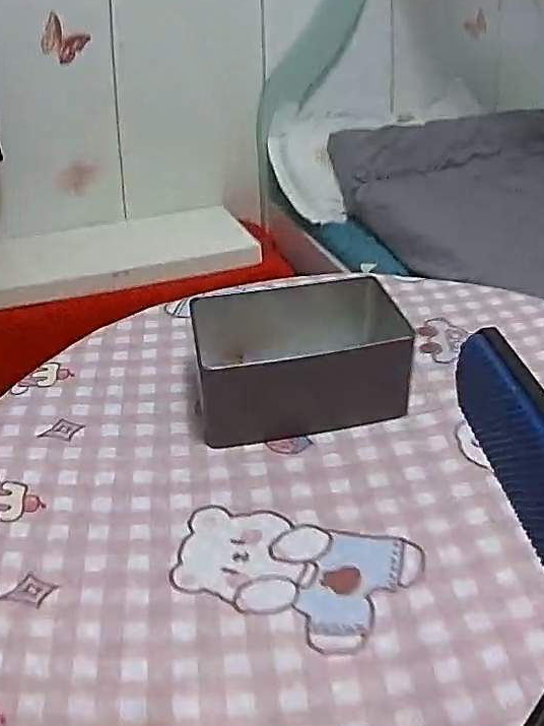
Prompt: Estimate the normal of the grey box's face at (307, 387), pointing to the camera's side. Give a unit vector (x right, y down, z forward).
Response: (0.19, 0.56, -0.80)

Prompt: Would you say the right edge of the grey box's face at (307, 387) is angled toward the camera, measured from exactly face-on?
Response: no

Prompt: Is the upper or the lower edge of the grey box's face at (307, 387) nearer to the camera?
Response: upper

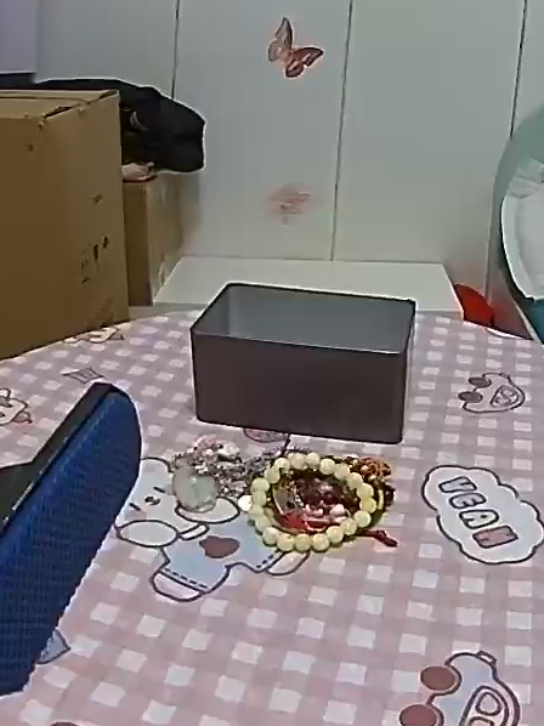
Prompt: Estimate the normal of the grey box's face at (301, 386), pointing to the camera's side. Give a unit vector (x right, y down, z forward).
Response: (-0.23, 0.42, -0.88)

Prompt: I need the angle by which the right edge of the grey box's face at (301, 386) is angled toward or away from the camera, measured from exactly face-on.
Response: toward by 13 degrees

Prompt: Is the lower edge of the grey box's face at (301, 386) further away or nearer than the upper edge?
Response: further away

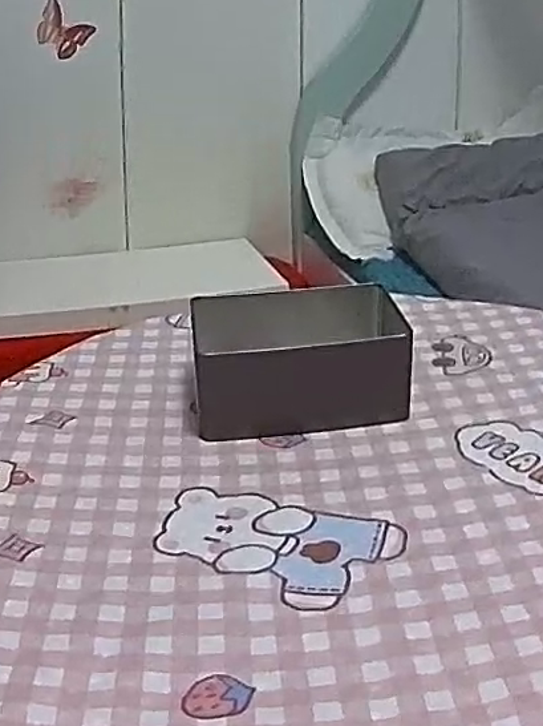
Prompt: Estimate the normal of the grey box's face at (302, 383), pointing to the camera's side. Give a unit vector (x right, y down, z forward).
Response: (0.13, 0.46, -0.88)

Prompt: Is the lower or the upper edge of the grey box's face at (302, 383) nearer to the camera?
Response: upper

